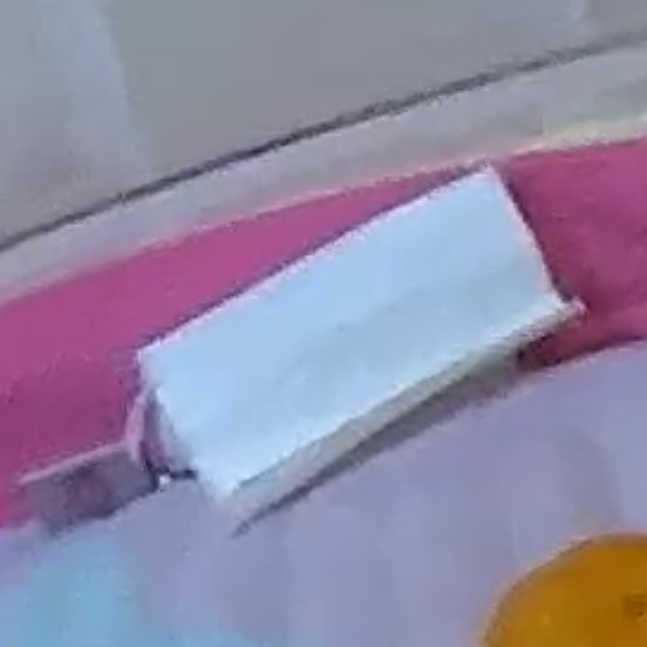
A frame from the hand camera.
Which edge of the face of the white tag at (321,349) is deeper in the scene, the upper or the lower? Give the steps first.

Normal (right, down, forward): [-0.18, -0.51, -0.84]
Result: The upper edge

